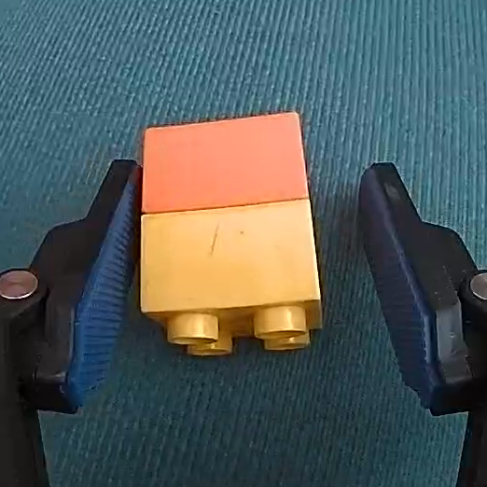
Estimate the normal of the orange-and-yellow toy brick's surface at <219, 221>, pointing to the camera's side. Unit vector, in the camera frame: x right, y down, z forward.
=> (-0.12, -0.25, -0.96)
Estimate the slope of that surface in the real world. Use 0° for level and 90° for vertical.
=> 4 degrees.
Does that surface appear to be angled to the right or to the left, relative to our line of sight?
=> Left.
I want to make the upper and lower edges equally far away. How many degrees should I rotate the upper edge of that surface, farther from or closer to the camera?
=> Turn it 17 degrees closer to the camera.
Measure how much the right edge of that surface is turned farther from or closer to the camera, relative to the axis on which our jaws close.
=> 7 degrees closer.
